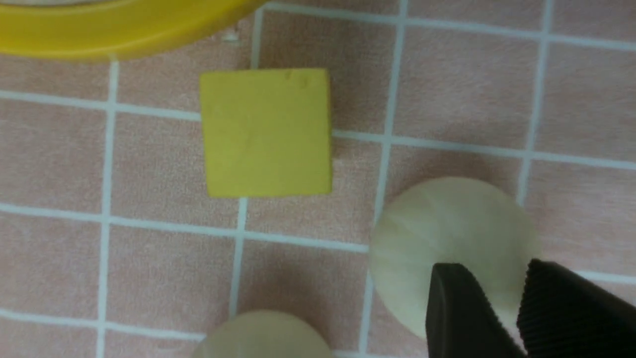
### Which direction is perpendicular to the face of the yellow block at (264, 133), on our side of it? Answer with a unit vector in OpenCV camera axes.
[-0.01, 0.09, -1.00]

